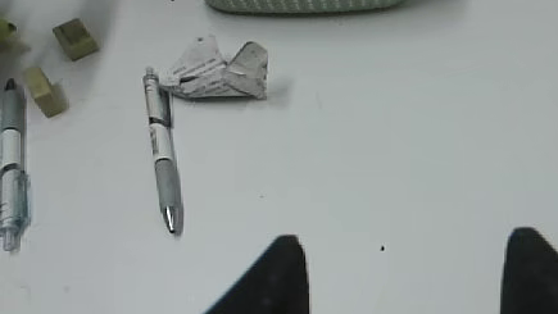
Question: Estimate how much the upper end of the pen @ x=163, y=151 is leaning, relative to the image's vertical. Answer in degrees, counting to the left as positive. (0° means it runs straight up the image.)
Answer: 8

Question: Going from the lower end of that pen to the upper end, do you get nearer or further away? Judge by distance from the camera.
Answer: Further away

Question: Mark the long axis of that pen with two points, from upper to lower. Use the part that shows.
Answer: x=151, y=68 and x=174, y=234

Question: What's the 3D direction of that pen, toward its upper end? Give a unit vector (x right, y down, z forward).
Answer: (-0.21, -0.73, 0.65)

